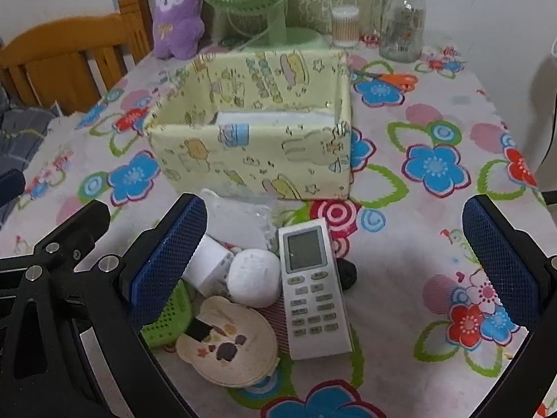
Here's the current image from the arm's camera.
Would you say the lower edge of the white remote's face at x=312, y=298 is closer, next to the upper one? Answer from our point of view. yep
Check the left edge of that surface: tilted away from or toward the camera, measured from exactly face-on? away
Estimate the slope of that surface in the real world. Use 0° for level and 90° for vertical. 12°
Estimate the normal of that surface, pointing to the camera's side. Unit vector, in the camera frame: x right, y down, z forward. (-0.35, -0.55, -0.75)
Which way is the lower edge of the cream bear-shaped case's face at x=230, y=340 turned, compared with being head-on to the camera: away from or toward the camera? toward
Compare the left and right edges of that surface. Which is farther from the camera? left
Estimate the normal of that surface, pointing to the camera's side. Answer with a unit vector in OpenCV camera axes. (-0.16, -0.61, -0.77)
